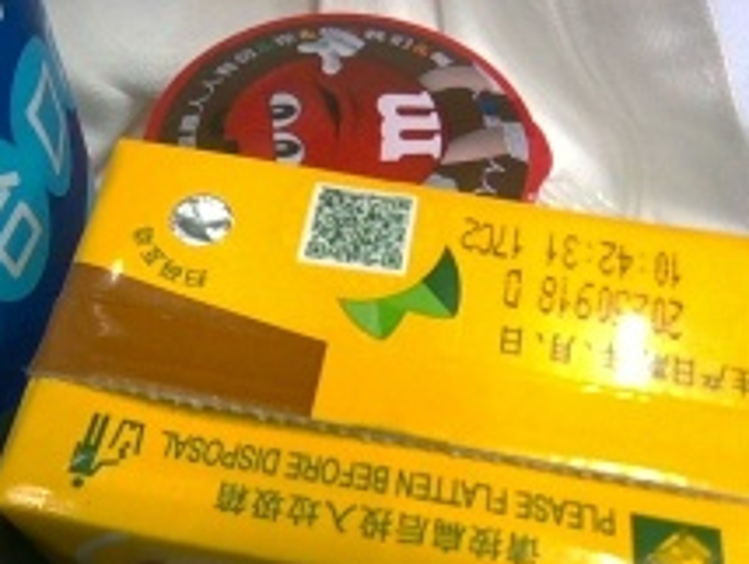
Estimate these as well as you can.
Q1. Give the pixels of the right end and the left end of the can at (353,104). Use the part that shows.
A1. (561,129) and (148,80)

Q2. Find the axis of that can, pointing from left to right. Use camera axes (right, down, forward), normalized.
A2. x=0.99, y=0.14, z=0.01

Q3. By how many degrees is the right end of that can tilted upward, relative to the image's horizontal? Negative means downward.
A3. -7

